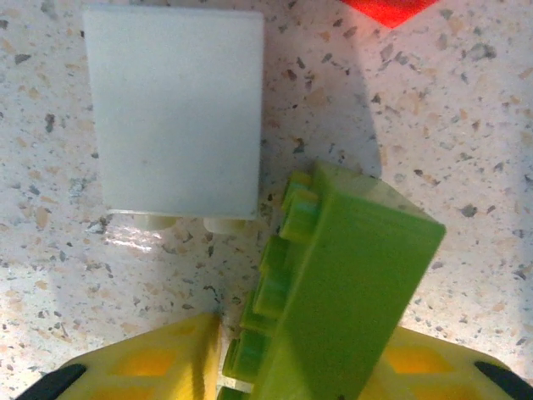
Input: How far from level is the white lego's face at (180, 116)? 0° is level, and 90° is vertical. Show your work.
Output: Normal (right, down, forward): x=-0.03, y=0.27, z=-0.96
Up: x=-0.03, y=0.28, z=-0.96
Result: 0°
